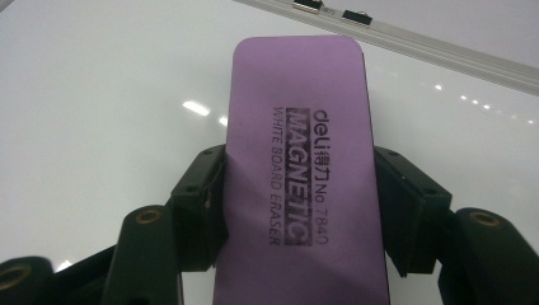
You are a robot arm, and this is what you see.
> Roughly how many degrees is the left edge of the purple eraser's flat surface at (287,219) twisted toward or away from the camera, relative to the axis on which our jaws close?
away by 6 degrees
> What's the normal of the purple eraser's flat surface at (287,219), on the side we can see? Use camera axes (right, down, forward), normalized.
[-0.09, -0.27, -0.96]
